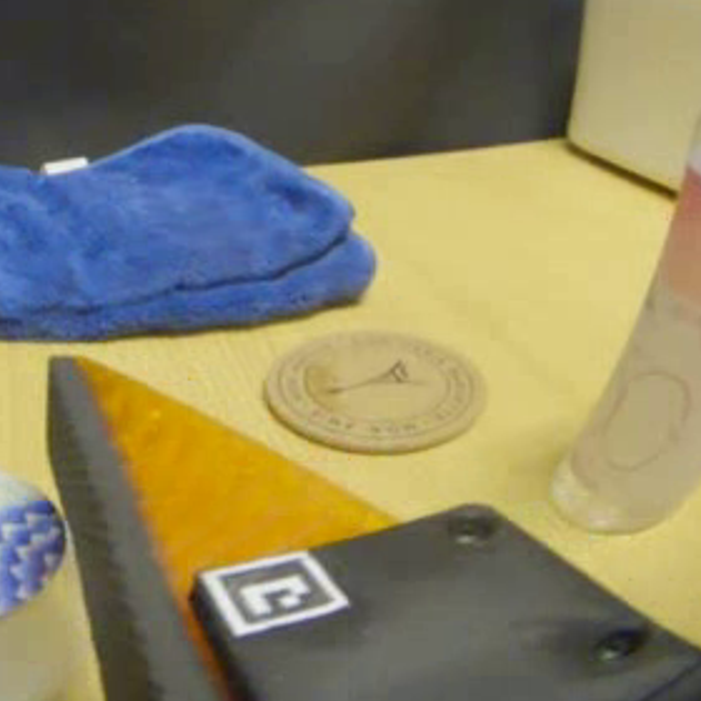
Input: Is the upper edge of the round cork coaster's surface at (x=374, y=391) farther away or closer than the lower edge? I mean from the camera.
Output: farther away
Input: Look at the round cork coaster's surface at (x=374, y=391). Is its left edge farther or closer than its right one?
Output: closer
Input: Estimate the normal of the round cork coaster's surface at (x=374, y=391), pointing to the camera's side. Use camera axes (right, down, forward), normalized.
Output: [0.15, -0.81, -0.56]
